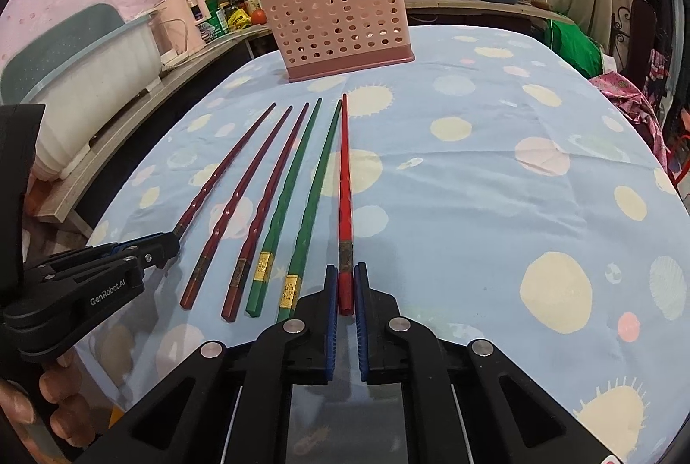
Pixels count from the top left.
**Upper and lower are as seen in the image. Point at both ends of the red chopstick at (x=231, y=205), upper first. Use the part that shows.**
(x=291, y=106) and (x=184, y=309)

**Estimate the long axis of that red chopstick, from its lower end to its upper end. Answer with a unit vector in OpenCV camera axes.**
(0.18, -0.82, 0.55)

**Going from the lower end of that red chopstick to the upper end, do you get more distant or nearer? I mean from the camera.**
More distant.

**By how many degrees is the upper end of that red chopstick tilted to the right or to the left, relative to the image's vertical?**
28 deg to the right.

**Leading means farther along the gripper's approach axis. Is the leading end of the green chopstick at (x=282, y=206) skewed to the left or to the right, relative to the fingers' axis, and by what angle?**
6 deg to the right.

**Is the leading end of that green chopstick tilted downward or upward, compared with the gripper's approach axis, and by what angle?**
34 deg upward.

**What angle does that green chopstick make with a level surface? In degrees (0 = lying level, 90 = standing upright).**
1 deg.

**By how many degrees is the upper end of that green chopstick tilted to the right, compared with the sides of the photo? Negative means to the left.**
18

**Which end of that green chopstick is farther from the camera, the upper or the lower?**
The upper end.

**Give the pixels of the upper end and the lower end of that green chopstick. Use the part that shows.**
(x=320, y=98) and (x=251, y=316)

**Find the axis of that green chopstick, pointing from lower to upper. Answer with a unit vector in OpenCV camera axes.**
(0.09, -0.81, 0.58)

